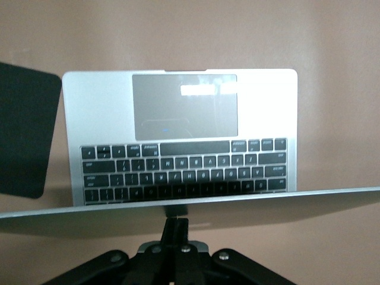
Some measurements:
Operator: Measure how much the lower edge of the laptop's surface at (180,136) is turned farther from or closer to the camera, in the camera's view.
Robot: 3° farther from the camera
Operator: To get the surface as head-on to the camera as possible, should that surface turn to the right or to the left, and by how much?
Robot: turn it 3° to the left
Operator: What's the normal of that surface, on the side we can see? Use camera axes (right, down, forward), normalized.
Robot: x=0.10, y=0.07, z=-0.99
